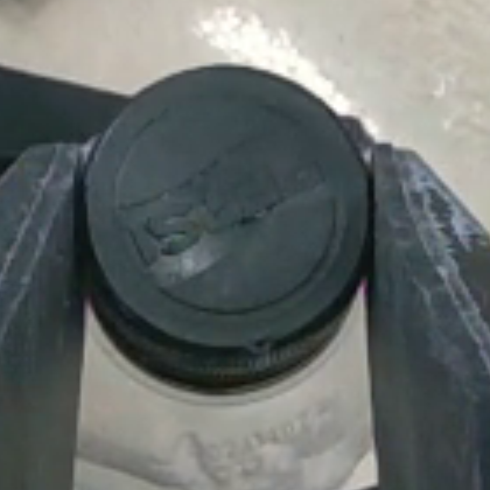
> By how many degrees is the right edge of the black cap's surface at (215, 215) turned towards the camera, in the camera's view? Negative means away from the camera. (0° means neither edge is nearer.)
-1
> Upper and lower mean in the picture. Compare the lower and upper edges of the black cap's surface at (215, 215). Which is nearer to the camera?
the lower edge
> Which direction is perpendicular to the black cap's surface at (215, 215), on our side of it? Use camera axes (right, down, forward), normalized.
[0.03, -0.27, -0.96]
